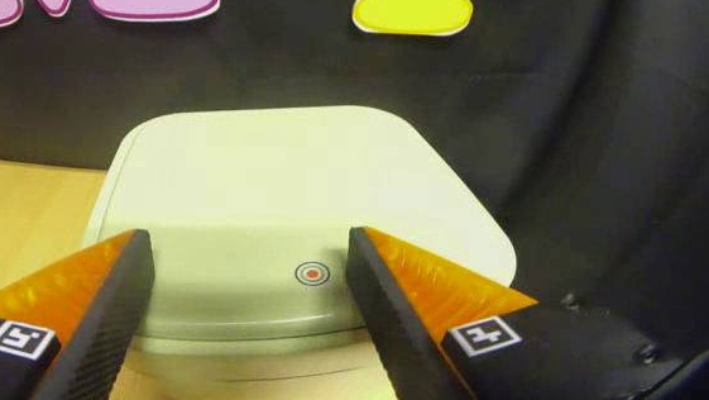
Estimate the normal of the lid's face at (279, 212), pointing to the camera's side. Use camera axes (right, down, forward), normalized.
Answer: x=0.12, y=-0.76, z=-0.64
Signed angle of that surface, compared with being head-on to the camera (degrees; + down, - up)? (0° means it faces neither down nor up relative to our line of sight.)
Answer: -47
